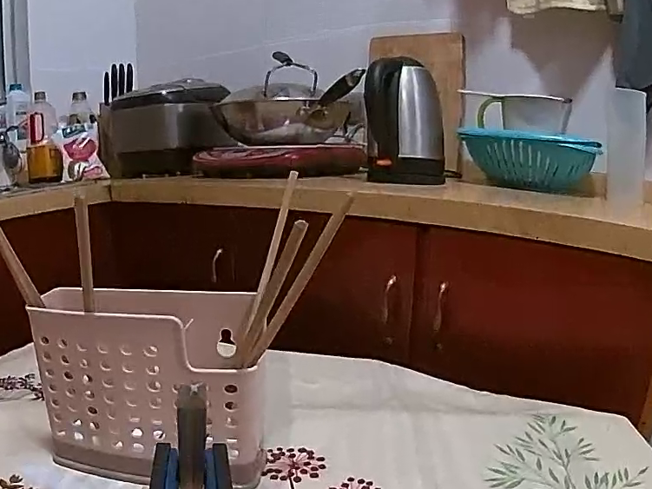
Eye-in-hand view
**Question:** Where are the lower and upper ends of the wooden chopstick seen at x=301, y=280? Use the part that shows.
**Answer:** x=248, y=368 and x=352, y=193

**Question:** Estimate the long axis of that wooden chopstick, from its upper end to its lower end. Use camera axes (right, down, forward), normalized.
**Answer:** x=-0.51, y=0.85, z=0.12

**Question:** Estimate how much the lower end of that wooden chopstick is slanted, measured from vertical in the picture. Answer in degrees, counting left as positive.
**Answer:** 31

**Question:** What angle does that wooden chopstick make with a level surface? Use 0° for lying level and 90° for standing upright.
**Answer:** 60°

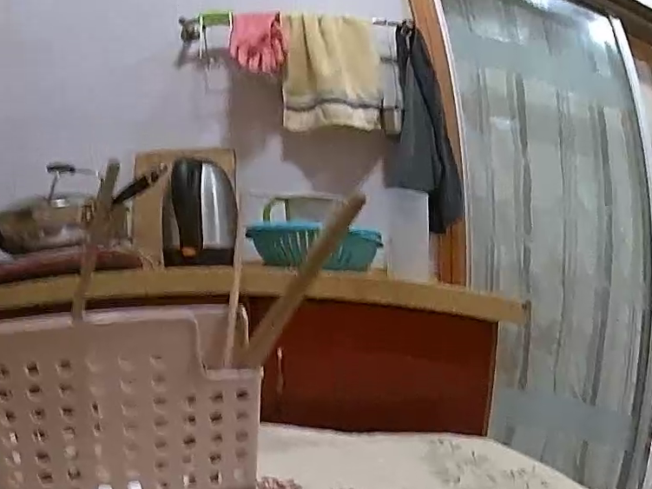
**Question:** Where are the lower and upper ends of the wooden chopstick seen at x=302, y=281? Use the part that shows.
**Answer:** x=243, y=372 and x=360, y=192

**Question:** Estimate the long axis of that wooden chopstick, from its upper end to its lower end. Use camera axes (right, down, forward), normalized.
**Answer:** x=-0.53, y=0.82, z=0.23

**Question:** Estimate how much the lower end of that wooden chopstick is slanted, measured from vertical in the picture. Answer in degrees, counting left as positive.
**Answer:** 33

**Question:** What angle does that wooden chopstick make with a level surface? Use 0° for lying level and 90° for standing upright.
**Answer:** 54°

